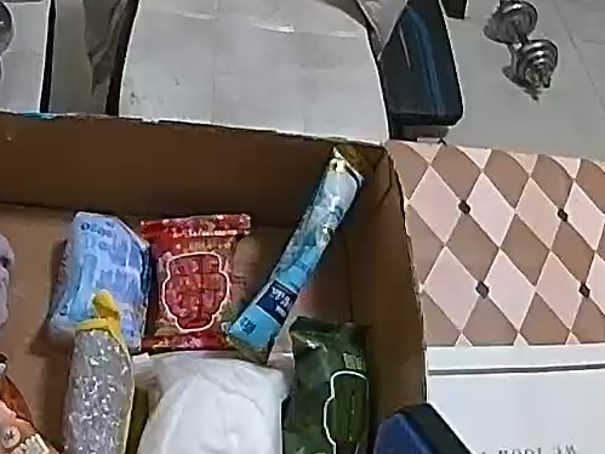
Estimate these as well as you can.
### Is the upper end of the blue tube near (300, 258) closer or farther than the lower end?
Farther

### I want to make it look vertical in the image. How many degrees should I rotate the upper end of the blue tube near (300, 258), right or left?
Turn it left by 29°

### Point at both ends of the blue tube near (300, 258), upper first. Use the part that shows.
(353, 159) and (243, 355)

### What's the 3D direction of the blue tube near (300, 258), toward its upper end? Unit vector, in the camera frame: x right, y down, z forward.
[0.46, -0.82, 0.33]

